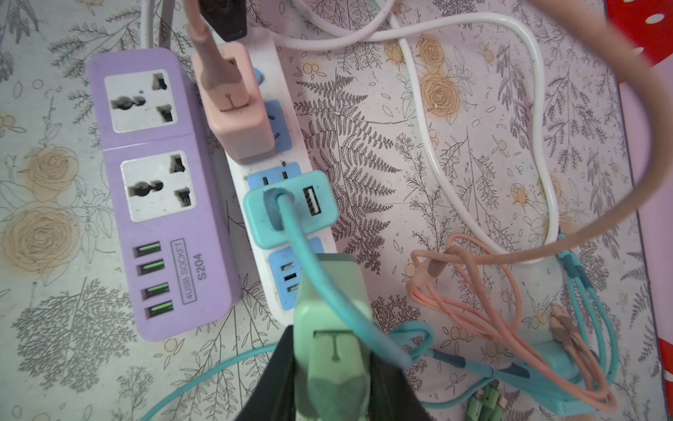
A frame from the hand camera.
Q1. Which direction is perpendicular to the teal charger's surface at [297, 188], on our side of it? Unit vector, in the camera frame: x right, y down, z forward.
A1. [0.25, -0.12, -0.96]

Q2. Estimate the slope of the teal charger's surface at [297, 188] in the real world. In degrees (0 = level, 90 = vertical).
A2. 2°.

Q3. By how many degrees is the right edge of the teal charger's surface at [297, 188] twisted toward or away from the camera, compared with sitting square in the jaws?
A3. 13° away.

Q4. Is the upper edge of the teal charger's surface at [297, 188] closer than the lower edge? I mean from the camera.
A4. No.

